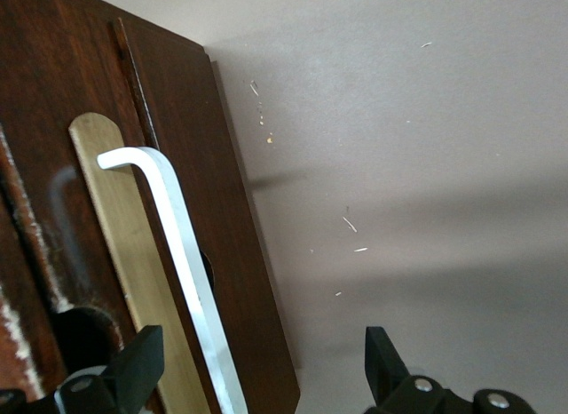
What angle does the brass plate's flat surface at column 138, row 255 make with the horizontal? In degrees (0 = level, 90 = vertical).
89 degrees
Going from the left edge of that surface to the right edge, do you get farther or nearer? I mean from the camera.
Farther
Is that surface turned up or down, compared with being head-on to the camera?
Up
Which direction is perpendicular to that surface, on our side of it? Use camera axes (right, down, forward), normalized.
x=0.91, y=-0.22, z=-0.35
